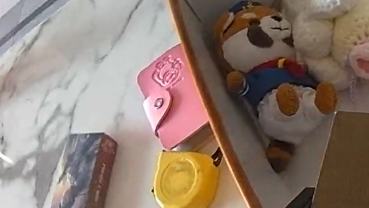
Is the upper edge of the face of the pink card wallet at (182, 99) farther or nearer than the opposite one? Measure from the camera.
Farther
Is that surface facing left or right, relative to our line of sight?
Left
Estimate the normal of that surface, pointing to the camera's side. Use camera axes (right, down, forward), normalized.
x=-0.51, y=-0.50, z=-0.70
